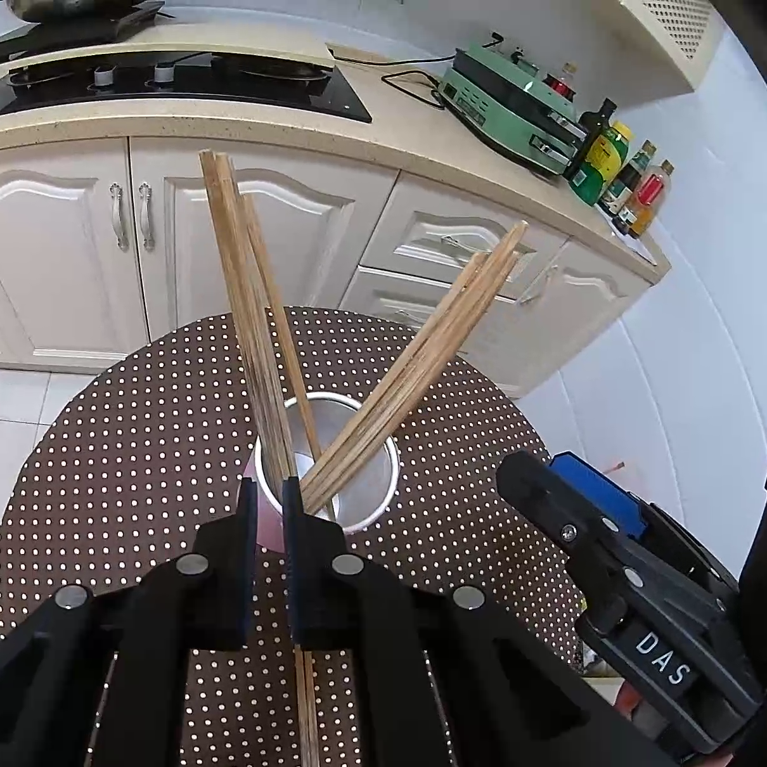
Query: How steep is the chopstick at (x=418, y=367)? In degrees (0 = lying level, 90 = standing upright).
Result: 54°.
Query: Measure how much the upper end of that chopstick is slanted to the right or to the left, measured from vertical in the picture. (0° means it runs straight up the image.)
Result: To the right by 38°.
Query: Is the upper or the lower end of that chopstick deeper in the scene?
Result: The lower end.
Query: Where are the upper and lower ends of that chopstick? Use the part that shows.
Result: (x=521, y=220) and (x=301, y=506)
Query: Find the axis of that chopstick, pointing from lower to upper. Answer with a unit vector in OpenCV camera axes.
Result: (0.60, -0.76, -0.26)
